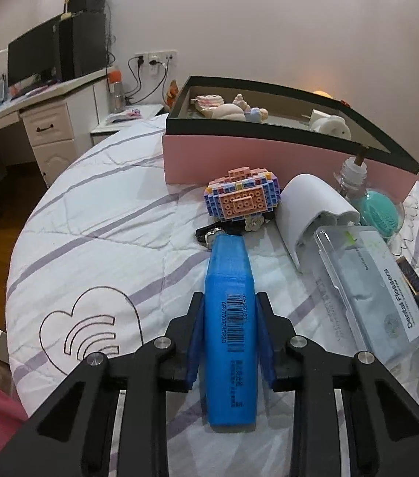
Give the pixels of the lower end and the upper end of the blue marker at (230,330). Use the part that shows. (230,425) and (230,234)
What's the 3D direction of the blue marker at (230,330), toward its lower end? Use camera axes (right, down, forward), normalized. [-0.05, 0.82, -0.56]
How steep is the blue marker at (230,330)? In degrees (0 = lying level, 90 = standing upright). 7°
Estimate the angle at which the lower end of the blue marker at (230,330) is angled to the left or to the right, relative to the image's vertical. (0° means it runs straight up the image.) 0°
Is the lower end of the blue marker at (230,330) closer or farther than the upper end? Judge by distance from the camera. closer
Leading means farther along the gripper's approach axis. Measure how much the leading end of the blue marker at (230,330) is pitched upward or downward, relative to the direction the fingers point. upward by 41°
